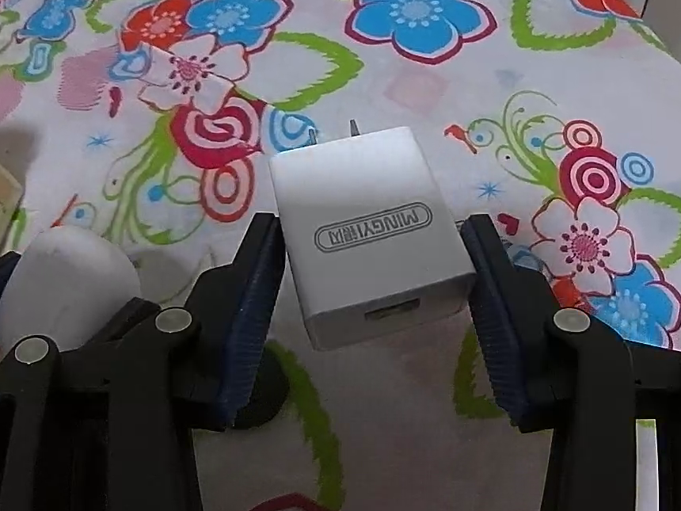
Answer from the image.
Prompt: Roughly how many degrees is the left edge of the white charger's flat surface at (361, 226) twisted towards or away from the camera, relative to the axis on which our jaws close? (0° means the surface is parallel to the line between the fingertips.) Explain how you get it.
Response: Normal (right, down, forward): [-0.10, -0.39, -0.92]
Line between the fingertips: [1.00, 0.01, -0.06]
Result: away by 3°

